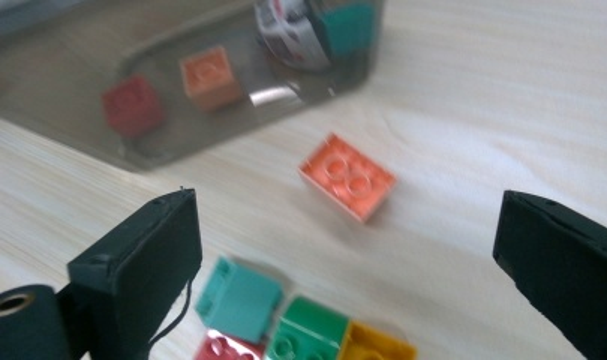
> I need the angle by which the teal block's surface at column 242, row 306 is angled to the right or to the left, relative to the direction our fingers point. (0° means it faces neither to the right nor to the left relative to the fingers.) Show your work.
Normal (right, down, forward): [0.47, -0.10, -0.88]
Fingers: [0.03, -0.31, 0.95]
Result: right by 32°
